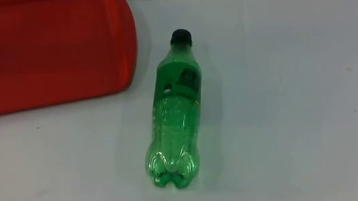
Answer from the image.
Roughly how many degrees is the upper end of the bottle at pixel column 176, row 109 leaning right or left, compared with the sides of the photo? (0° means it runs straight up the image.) Right by 5 degrees
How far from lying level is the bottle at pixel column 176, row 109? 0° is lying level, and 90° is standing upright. 3 degrees
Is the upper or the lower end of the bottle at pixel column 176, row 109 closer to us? Lower
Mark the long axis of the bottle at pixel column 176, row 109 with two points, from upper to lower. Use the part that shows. column 183, row 30 and column 168, row 187
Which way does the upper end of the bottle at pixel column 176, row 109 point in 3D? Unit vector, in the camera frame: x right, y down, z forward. [0.07, -0.79, 0.60]
